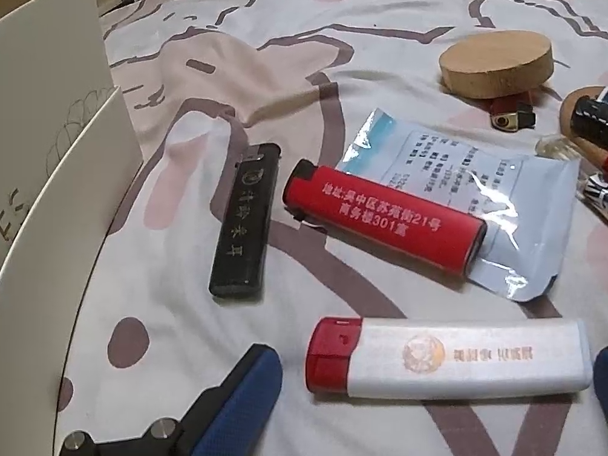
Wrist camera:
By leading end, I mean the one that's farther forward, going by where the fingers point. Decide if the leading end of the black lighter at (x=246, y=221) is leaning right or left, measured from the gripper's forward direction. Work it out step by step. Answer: Ends: upper (x=267, y=141); lower (x=232, y=301)
Axis, lower to upper (right, down, forward): x=0.06, y=-0.75, z=0.66
Fingers: x=0.32, y=-0.22, z=0.92
Result: Left
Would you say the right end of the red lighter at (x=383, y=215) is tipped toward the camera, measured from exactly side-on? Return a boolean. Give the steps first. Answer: Ends: right (x=478, y=252); left (x=287, y=179)
Axis, left to right (right, down, forward): x=0.72, y=0.32, z=-0.62
Result: True
